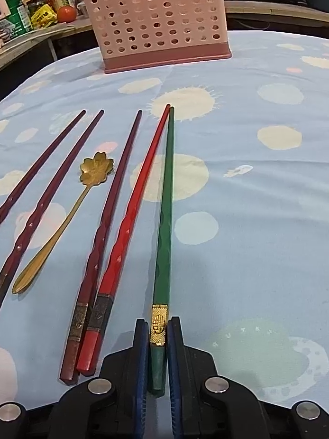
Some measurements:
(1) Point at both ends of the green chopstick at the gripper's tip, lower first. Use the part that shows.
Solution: x=154, y=396 and x=172, y=106
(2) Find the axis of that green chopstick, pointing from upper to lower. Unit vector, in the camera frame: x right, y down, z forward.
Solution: (-0.05, 0.72, -0.69)
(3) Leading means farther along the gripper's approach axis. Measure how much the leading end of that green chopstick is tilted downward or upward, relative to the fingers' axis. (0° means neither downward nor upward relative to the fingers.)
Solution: Up by 39°
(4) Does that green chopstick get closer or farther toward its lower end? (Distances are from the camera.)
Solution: Closer
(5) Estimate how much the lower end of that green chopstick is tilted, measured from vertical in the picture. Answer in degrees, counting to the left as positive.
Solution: 3
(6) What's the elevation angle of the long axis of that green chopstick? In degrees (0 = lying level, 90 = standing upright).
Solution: 2°
